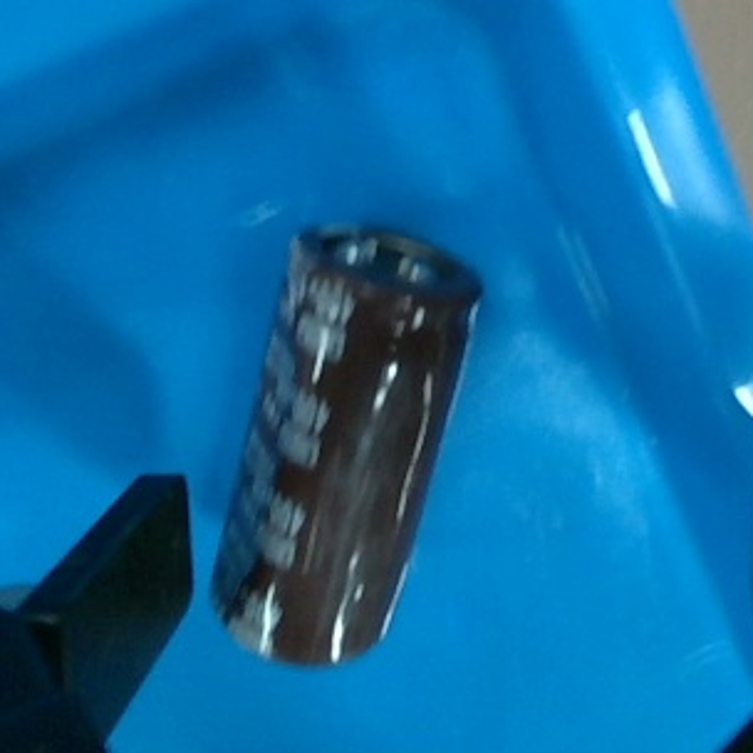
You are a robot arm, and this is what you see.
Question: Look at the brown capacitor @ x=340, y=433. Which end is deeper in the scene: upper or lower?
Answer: lower

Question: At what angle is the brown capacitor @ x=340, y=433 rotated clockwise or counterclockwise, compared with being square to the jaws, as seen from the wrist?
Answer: clockwise by 17°

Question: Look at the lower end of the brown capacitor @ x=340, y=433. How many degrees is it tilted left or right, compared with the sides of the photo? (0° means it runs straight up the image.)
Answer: left by 15°

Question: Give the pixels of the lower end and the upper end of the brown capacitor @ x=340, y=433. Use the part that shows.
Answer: x=281, y=659 and x=392, y=233

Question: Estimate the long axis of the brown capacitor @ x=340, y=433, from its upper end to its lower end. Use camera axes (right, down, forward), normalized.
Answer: [-0.23, 0.89, 0.40]

